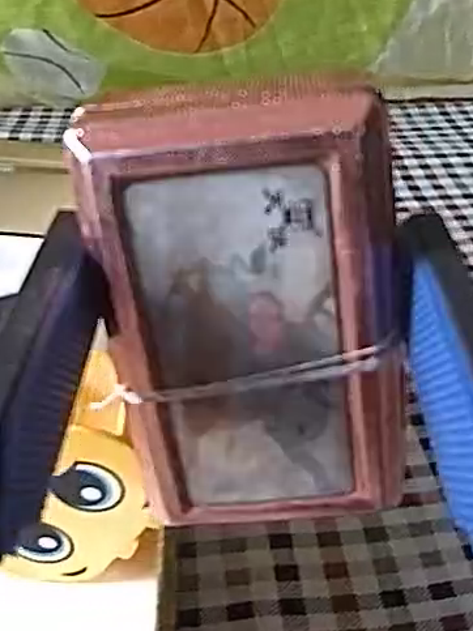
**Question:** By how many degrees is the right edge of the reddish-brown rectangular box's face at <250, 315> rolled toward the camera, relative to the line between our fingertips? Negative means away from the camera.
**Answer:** 0

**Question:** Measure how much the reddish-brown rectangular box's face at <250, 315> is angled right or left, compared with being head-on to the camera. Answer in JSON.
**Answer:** {"direction": "right", "degrees": 1}

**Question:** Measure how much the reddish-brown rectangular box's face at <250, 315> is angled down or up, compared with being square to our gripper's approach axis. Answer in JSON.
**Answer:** {"direction": "up", "degrees": 5}

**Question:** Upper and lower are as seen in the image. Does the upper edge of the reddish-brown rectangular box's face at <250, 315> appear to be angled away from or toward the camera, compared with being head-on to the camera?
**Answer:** Toward.

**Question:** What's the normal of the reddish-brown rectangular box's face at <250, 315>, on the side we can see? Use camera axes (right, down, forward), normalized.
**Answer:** (0.00, 0.50, -0.86)

